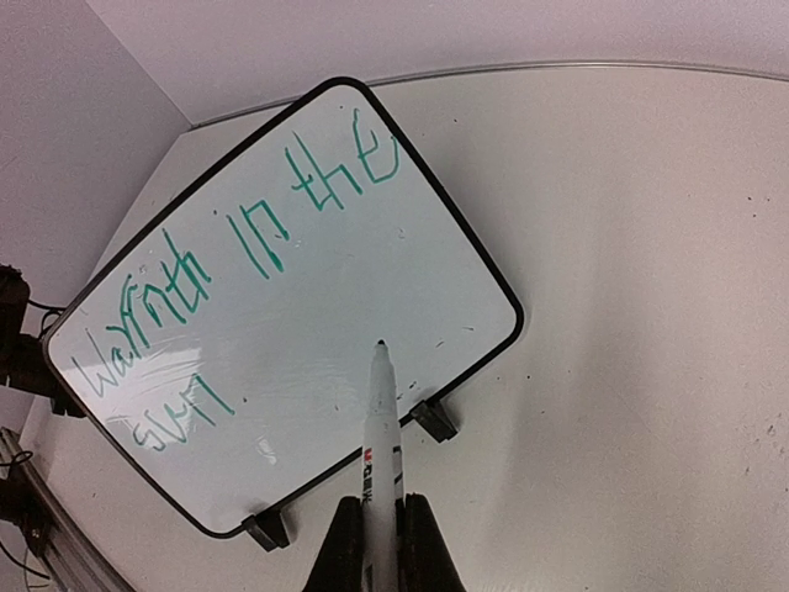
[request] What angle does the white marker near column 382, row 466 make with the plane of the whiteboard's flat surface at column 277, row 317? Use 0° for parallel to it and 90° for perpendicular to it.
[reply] 68°.
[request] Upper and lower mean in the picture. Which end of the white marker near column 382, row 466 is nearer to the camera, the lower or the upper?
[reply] Lower.
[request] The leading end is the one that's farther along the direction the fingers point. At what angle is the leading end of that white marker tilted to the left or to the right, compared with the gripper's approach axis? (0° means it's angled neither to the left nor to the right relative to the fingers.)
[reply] Right by 1°.
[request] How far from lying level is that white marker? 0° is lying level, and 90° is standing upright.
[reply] 25°.
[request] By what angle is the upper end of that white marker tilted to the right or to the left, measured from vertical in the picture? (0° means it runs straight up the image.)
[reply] Right by 1°.
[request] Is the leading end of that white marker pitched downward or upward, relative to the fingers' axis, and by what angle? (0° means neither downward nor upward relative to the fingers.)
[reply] Up by 5°.
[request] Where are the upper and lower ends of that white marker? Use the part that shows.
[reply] column 384, row 341 and column 379, row 591
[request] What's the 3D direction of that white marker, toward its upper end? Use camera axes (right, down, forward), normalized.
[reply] x=-0.01, y=-0.52, z=0.85
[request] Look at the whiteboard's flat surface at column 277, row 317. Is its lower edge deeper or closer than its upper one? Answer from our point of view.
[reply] Deeper.
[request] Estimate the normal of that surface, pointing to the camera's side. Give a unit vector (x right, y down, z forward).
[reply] x=0.15, y=0.19, z=-0.97
